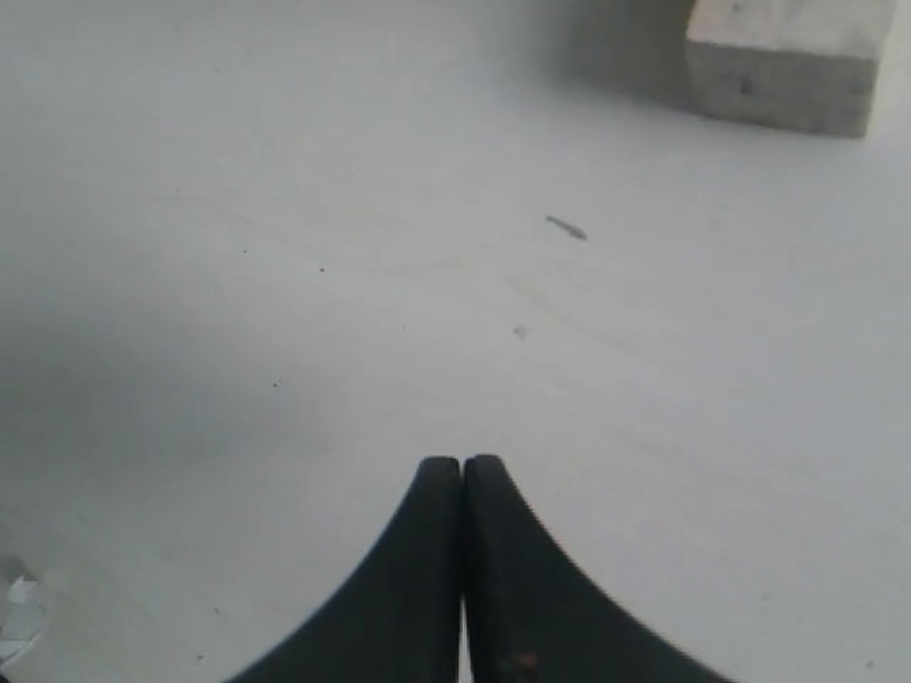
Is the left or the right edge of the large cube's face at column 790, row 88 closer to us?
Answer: The right edge.
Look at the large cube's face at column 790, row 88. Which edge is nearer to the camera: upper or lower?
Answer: The upper edge.
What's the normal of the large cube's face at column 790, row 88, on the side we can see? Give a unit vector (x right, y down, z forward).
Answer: (-0.34, 0.94, 0.00)
